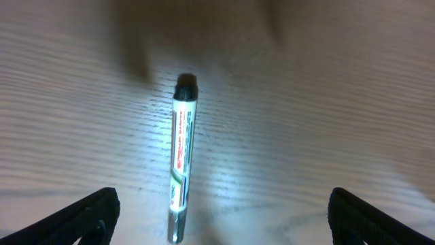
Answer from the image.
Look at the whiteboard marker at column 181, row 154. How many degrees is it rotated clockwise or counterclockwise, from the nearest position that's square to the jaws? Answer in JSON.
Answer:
{"direction": "CW", "degrees": 7}
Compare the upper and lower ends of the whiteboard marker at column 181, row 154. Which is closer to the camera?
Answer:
Upper
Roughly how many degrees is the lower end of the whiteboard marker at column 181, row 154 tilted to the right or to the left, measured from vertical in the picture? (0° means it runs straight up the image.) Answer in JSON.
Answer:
{"direction": "left", "degrees": 4}
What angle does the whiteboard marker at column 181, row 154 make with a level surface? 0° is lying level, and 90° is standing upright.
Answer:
0°
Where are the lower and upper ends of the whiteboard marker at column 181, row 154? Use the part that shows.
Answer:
column 175, row 243 and column 187, row 73
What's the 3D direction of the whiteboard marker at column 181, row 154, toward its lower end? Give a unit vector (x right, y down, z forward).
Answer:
[-0.13, 0.92, 0.38]
